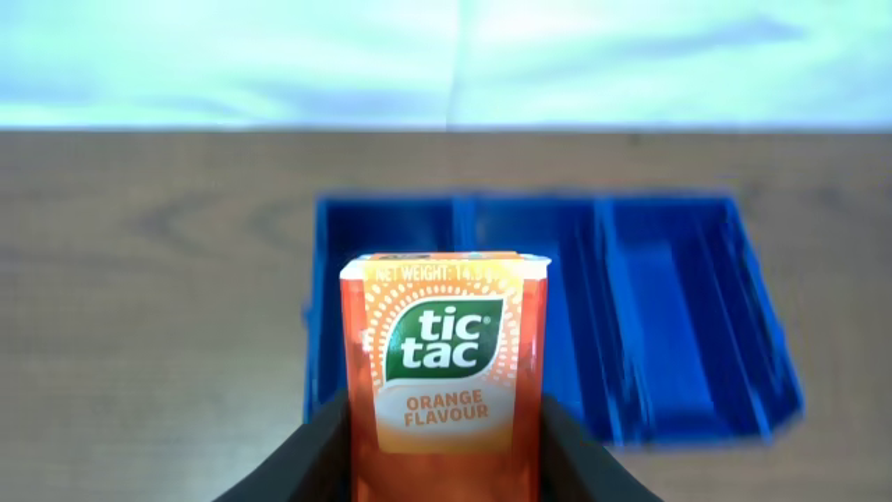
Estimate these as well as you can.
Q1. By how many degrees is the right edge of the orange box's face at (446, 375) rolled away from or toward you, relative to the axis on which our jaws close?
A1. Away from me by 5°.

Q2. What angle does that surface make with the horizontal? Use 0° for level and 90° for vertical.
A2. 28°.

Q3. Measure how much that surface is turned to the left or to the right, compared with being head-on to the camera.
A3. To the right by 2°.

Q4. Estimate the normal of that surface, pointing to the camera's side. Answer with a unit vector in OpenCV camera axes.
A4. x=0.03, y=0.06, z=-1.00

